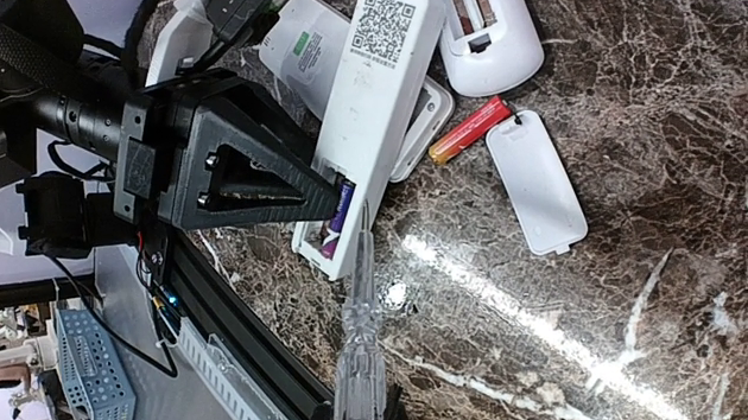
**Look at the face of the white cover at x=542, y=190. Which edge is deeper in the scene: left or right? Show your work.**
Normal (right, down, forward): x=-0.61, y=0.10, z=-0.78
Result: Left.

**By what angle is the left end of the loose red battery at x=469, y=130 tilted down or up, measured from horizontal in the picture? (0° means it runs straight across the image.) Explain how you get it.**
Ends: left x=432, y=159; right x=506, y=102
Result: Down by 37 degrees.

